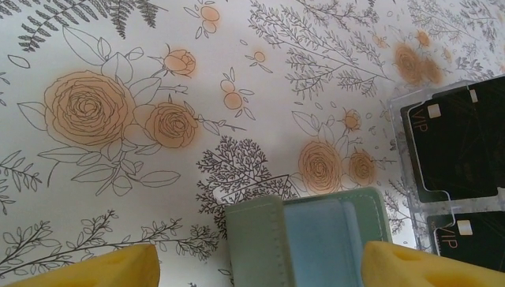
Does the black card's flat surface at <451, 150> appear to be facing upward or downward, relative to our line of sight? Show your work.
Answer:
Normal (right, down, forward): (-0.57, -0.19, -0.80)
Result: Up
